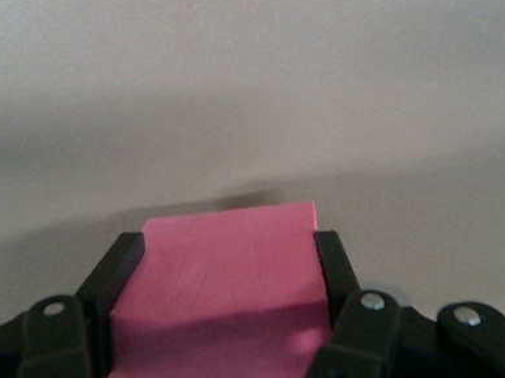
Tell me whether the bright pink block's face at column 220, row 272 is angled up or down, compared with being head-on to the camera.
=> Up
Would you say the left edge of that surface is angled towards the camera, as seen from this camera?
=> No
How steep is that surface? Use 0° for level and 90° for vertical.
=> 83°
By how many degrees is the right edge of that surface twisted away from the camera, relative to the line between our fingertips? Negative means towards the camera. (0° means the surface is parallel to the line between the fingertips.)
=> -5
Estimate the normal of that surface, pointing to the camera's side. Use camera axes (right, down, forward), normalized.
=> (-0.10, -0.89, -0.44)
